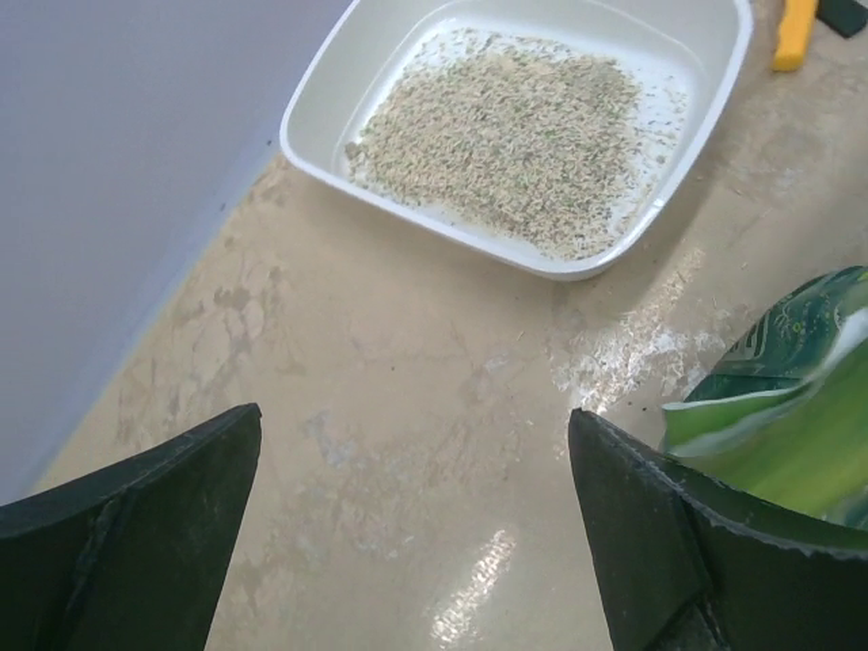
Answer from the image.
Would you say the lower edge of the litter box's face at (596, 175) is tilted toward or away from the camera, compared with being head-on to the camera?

toward

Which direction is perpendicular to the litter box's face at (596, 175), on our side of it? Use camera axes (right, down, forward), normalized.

[-0.31, -0.29, -0.90]

